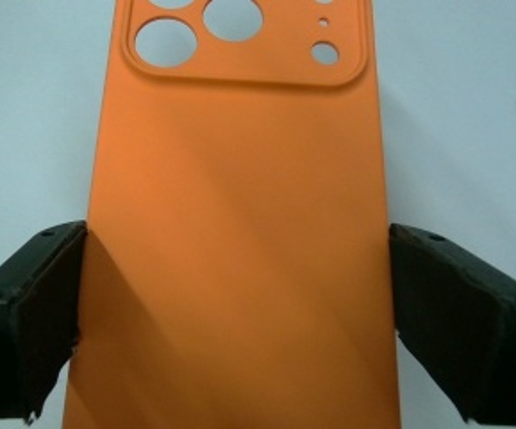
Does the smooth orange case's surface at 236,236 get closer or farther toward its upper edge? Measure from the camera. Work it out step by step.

Normal (right, down, forward): x=0.15, y=-0.21, z=-0.97
Result: farther

